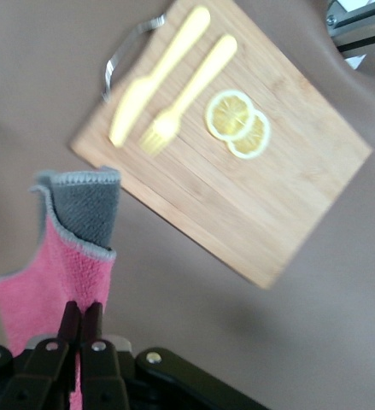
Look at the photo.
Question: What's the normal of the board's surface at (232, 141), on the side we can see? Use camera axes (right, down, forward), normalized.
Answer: x=0.45, y=0.23, z=-0.86

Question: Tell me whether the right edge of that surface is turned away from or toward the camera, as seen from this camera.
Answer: Away.

